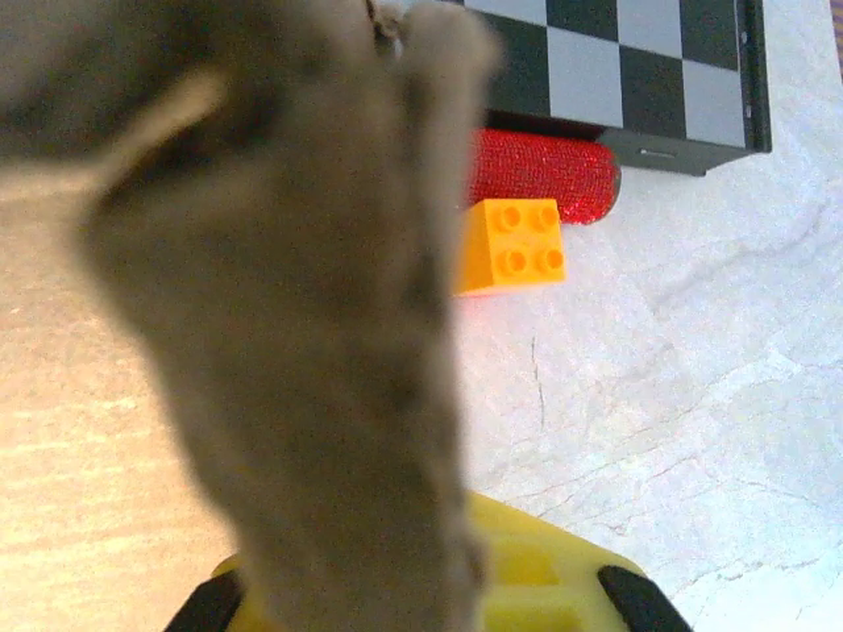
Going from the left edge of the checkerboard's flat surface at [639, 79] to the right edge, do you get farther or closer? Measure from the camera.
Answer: Farther.
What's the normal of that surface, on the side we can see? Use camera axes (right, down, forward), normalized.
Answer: x=0.38, y=-0.06, z=-0.92
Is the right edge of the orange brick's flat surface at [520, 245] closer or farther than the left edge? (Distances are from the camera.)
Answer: Farther.
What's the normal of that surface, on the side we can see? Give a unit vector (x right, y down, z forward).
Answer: x=0.31, y=-0.06, z=-0.95
